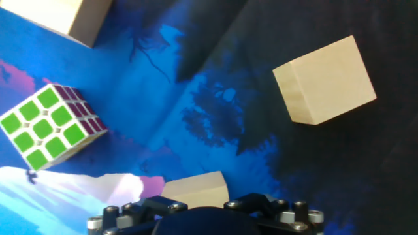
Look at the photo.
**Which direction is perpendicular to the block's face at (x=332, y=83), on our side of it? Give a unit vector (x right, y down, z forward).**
(0.04, 0.03, -1.00)

